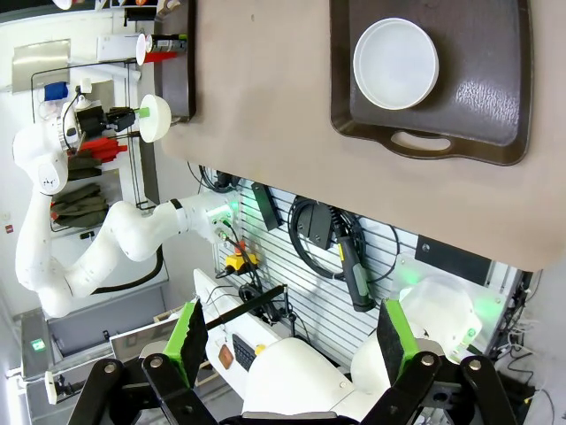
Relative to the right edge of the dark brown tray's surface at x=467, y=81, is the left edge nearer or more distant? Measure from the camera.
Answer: more distant
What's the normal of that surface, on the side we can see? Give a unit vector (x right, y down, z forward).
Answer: [-0.75, 0.24, -0.61]
